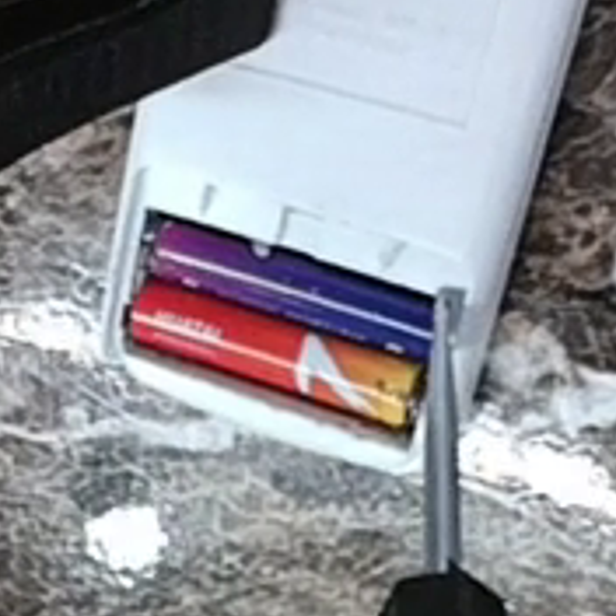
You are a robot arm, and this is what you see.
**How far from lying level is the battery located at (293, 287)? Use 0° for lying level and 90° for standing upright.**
0 deg

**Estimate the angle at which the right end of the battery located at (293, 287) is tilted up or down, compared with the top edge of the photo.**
18 deg down

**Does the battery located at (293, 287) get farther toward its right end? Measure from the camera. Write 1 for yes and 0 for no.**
0

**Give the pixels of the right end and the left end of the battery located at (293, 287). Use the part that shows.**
(435, 334) and (150, 242)

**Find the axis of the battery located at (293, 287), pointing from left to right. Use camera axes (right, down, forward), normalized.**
x=0.91, y=0.30, z=-0.29

